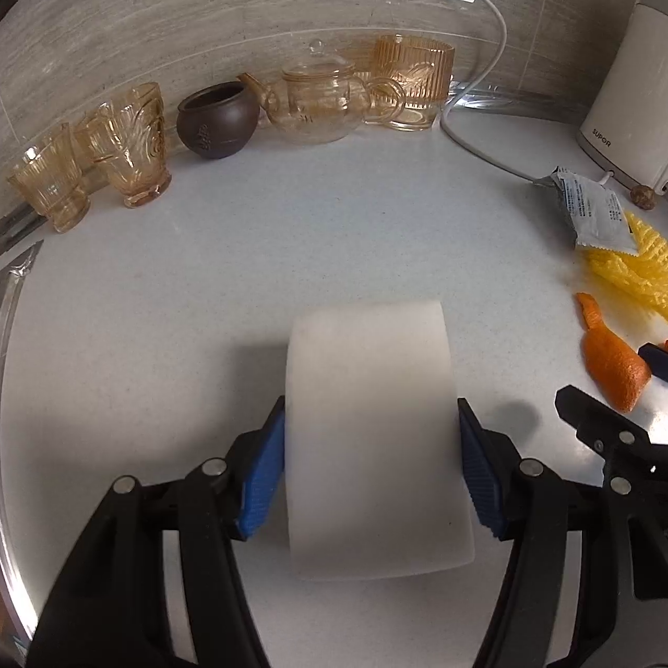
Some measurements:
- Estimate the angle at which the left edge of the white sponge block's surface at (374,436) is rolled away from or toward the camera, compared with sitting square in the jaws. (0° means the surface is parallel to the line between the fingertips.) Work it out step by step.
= Normal (right, down, forward): (-0.12, -0.43, -0.89)
Line between the fingertips: (0.99, 0.01, -0.10)
Result: away by 2°
